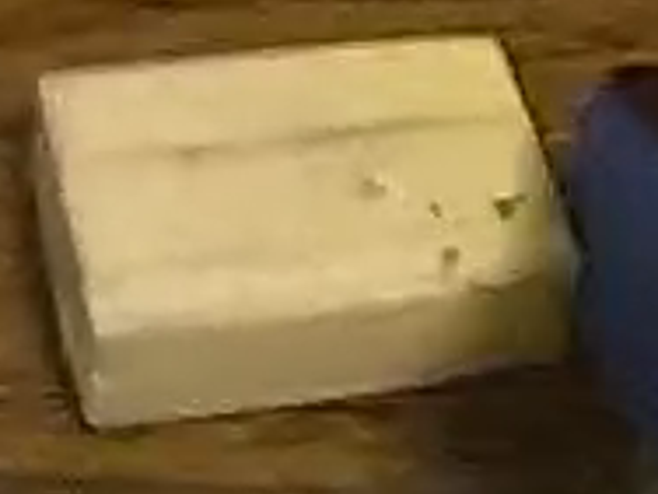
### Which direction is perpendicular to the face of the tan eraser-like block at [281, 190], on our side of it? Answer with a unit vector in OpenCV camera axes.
(0.13, -0.60, -0.79)

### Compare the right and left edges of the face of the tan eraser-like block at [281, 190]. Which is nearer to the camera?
The left edge

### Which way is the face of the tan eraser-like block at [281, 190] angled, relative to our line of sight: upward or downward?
Upward

